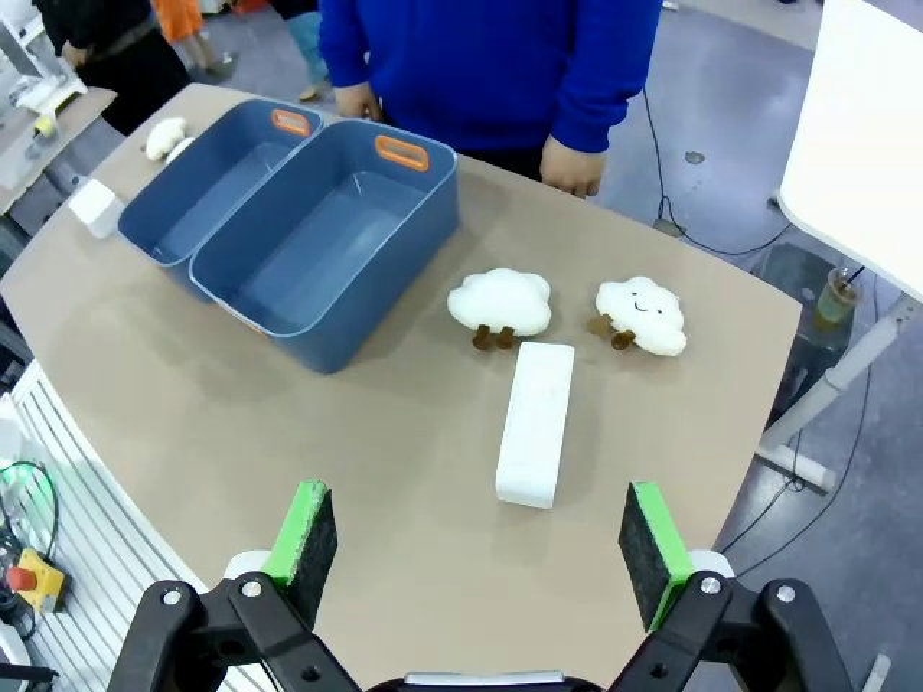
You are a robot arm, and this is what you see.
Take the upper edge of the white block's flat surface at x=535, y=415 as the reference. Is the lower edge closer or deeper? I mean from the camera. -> closer
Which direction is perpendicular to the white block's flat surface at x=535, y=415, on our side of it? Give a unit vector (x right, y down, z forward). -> (-0.15, -0.48, -0.87)
